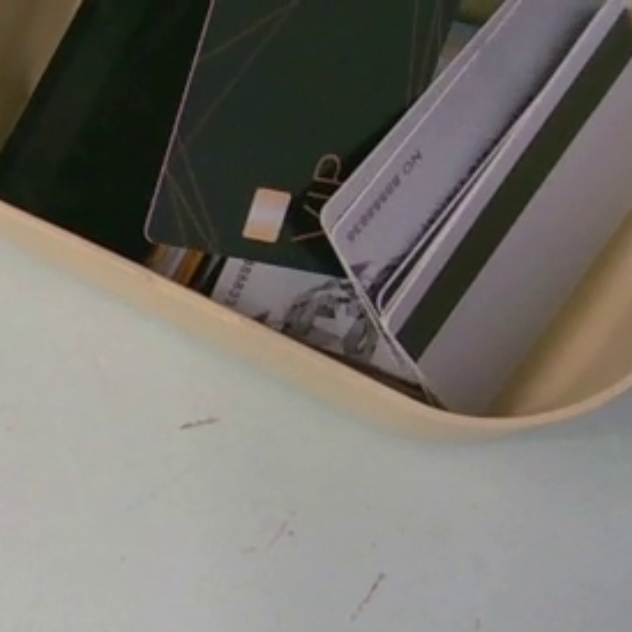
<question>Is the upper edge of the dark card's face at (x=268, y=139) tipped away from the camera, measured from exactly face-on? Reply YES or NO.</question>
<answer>YES</answer>
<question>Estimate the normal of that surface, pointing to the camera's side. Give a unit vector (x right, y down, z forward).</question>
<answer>[-0.04, -0.25, -0.97]</answer>
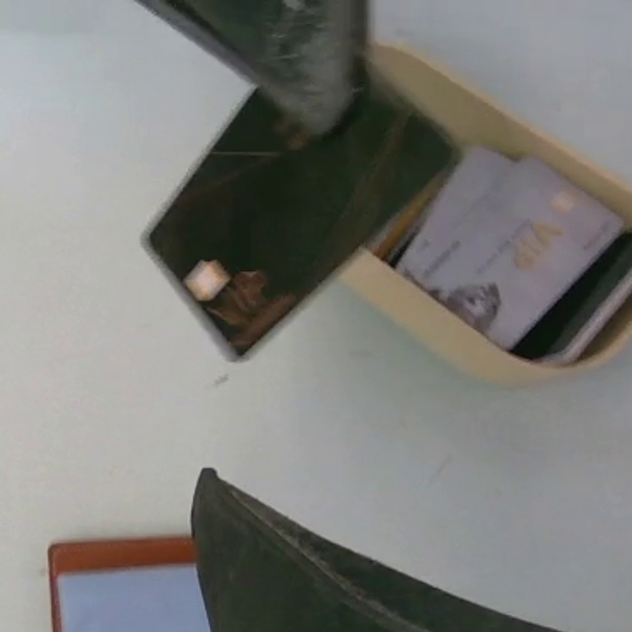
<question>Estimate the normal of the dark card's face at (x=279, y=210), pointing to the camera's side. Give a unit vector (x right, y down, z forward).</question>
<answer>[-0.44, 0.06, -0.90]</answer>
